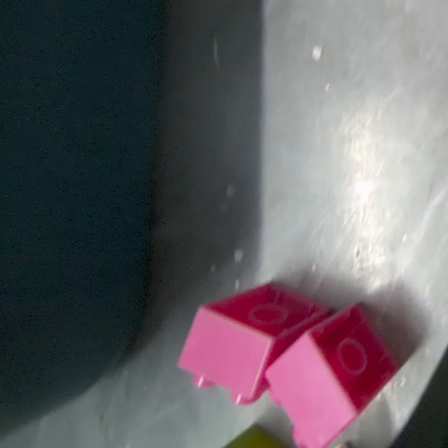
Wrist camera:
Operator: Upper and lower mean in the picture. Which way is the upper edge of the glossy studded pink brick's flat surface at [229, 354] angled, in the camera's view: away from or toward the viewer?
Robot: Toward.
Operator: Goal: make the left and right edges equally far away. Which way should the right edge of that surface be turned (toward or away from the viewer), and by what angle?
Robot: Turn it 40° away from the viewer.
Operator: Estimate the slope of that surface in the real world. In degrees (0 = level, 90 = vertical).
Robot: 3°.
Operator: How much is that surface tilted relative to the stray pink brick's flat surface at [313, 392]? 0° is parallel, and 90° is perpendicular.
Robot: 4°.
